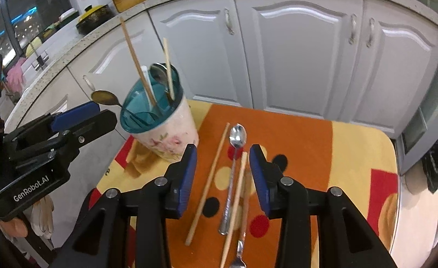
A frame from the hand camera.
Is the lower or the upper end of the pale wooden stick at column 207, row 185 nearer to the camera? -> The lower end
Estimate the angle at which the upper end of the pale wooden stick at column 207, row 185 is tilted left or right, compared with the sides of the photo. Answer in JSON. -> {"direction": "right", "degrees": 18}
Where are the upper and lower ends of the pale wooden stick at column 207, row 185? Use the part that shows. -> column 227, row 122 and column 187, row 245
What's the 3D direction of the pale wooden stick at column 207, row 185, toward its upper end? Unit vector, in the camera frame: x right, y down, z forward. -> x=0.27, y=-0.81, z=0.52
